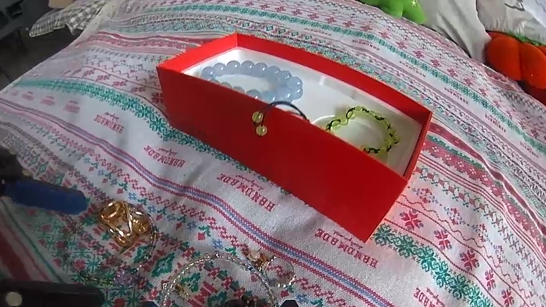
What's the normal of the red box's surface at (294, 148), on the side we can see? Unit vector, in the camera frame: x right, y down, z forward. x=-0.57, y=0.51, z=-0.64
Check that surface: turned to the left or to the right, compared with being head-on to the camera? to the left
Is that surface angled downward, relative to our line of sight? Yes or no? yes
